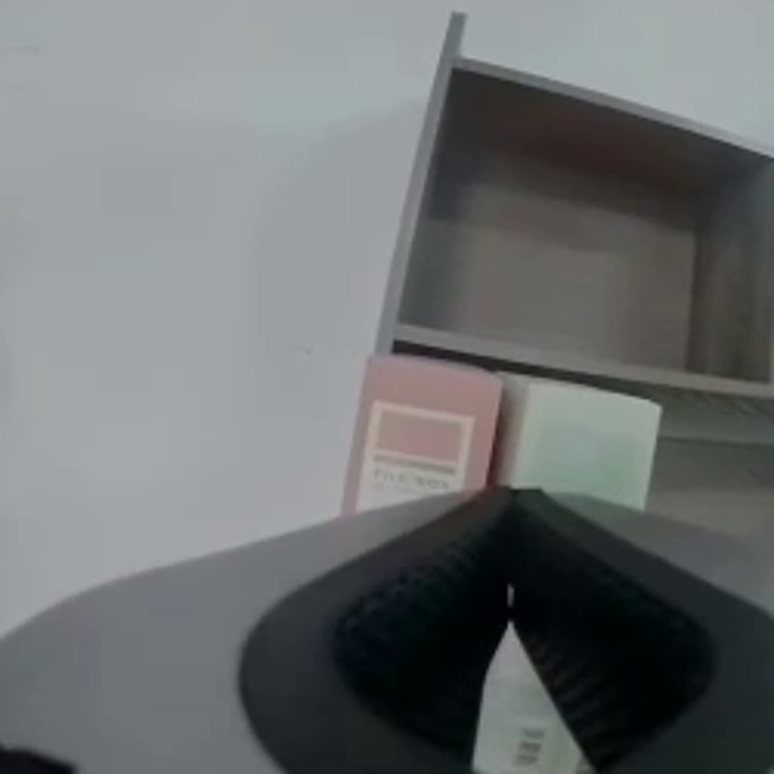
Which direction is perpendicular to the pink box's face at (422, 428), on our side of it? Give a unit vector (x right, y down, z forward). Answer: [-0.14, 0.04, -0.99]
